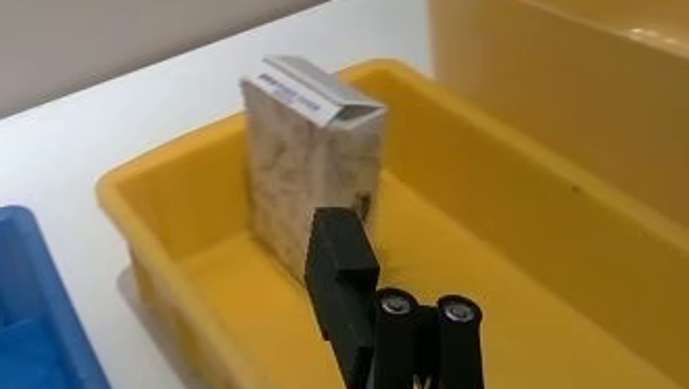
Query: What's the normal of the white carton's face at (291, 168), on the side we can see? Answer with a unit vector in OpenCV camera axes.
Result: (-0.78, 0.36, -0.52)
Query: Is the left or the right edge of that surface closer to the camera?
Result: the right edge
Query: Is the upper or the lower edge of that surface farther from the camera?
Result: the lower edge
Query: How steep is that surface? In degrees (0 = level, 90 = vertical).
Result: 85 degrees
